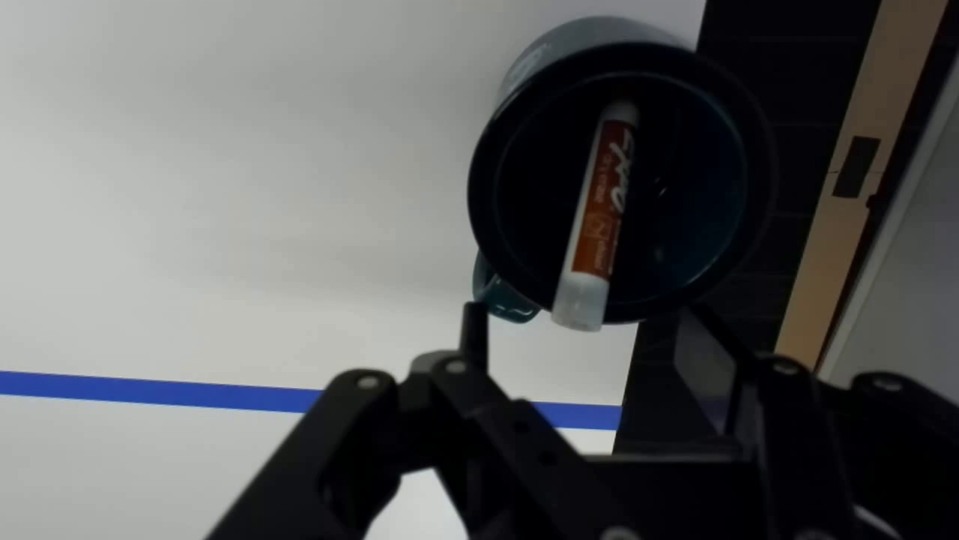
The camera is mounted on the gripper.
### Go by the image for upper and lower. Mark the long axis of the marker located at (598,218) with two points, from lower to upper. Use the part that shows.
(575,329) and (623,100)

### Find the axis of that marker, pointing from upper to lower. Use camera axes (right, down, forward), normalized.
x=-0.25, y=0.94, z=-0.25

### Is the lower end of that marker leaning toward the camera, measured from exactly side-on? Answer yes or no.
yes

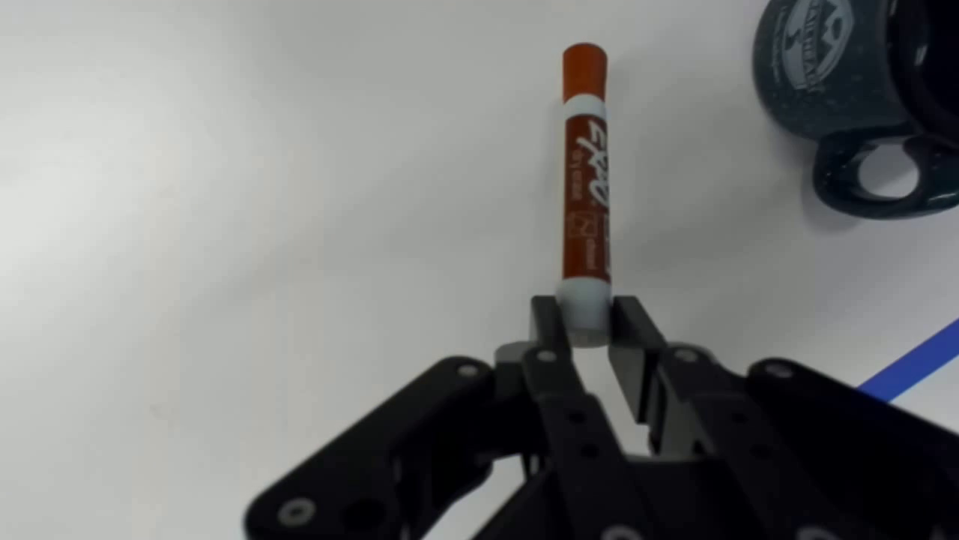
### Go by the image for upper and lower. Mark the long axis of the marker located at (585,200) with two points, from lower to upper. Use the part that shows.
(586,347) and (584,43)

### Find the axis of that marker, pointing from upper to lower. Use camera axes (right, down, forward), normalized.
x=-0.06, y=0.93, z=-0.37

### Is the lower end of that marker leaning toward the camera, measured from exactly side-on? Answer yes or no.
yes

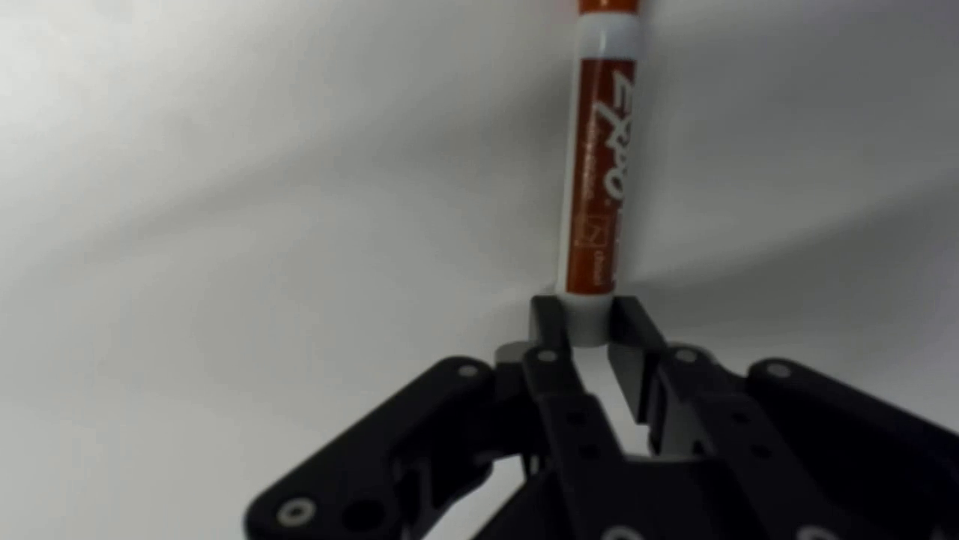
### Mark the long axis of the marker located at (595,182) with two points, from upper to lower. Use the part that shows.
(611,0) and (580,346)

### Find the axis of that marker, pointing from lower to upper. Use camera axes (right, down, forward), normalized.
x=0.04, y=-0.97, z=-0.23

